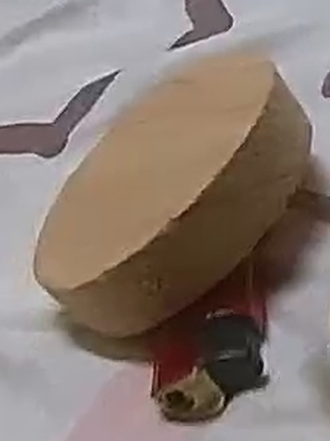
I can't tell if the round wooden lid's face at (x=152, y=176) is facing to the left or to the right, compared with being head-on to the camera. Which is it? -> Left.
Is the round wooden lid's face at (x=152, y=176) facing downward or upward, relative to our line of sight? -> Up.
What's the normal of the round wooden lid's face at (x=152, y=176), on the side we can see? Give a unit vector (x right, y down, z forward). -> (-0.63, -0.64, -0.44)
